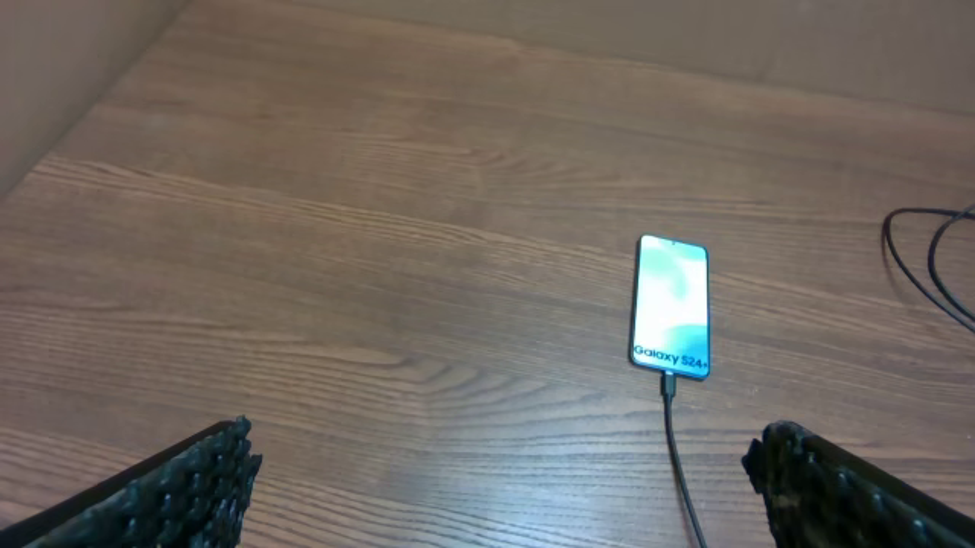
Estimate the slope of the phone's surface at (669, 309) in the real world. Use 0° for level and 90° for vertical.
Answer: 1°
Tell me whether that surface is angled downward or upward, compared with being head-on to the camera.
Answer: Up
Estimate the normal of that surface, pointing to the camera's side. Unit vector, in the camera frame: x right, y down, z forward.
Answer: x=0.06, y=-0.54, z=-0.84
